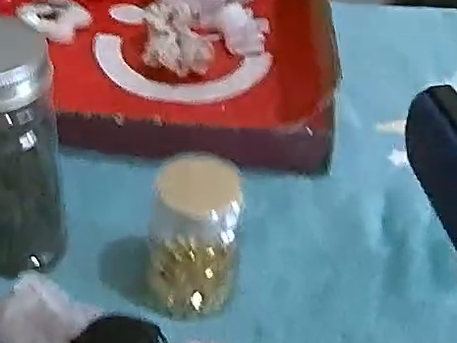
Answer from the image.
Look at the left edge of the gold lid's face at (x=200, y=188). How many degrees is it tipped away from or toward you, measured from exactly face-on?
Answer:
toward by 6 degrees
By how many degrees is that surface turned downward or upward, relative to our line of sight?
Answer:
up by 43 degrees
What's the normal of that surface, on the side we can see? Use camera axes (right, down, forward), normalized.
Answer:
[0.10, -0.70, -0.71]
